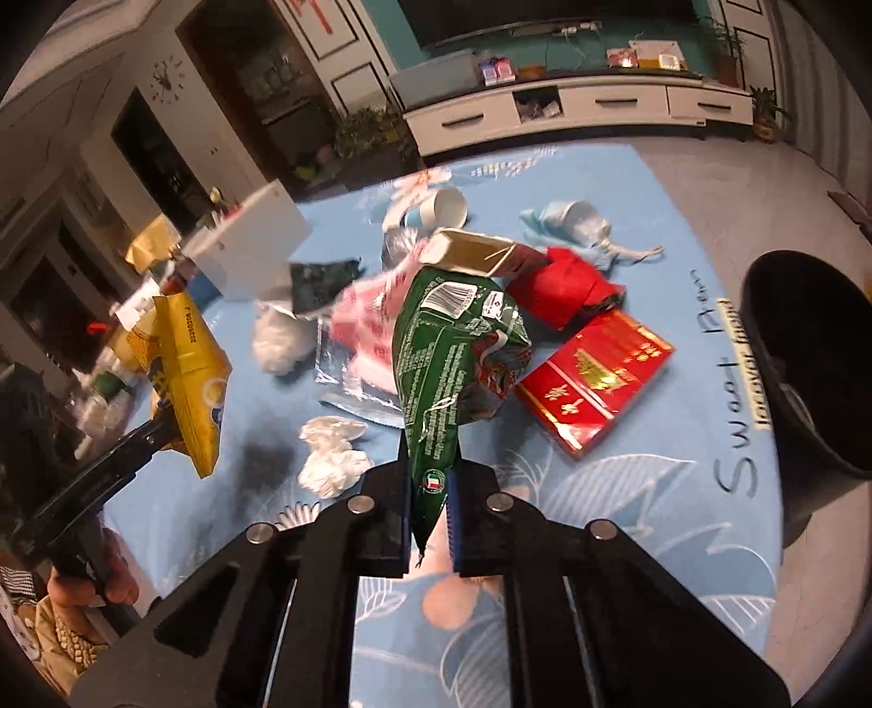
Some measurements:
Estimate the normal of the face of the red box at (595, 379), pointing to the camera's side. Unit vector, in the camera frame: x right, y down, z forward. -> [-0.35, -0.59, -0.73]
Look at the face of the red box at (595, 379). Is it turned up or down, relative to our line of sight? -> Up
